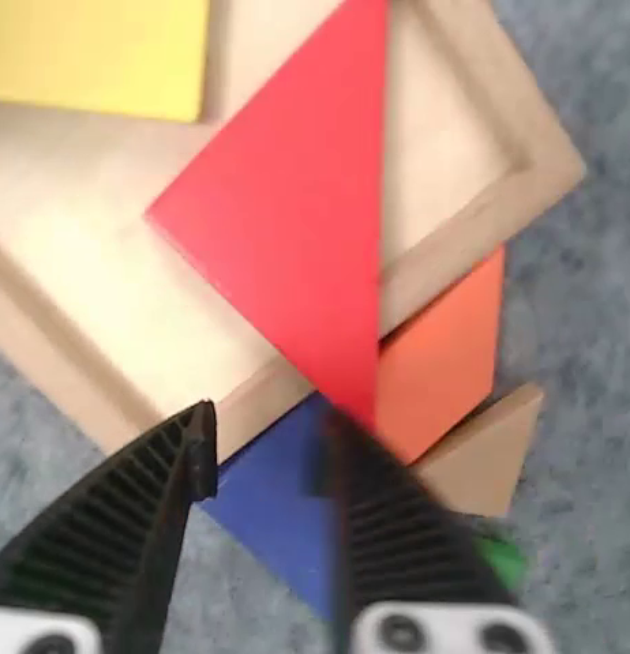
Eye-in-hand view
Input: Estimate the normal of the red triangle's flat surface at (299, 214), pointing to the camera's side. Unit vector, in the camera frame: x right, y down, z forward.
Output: [0.15, 0.24, -0.96]
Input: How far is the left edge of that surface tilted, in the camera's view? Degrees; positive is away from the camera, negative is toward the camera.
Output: -7
